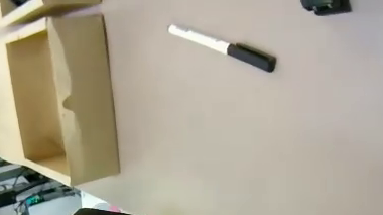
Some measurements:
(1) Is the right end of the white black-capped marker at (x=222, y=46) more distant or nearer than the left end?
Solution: nearer
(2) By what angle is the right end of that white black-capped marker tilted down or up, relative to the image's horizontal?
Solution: down by 19°
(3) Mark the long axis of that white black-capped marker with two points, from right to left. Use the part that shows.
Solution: (x=275, y=66) and (x=168, y=29)
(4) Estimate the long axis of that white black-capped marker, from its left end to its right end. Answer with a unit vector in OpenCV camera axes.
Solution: (0.63, 0.34, -0.69)
